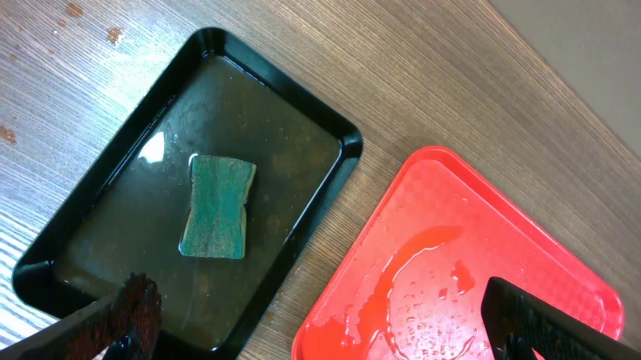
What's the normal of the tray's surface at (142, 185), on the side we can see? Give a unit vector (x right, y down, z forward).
x=0.27, y=-0.02, z=-0.96
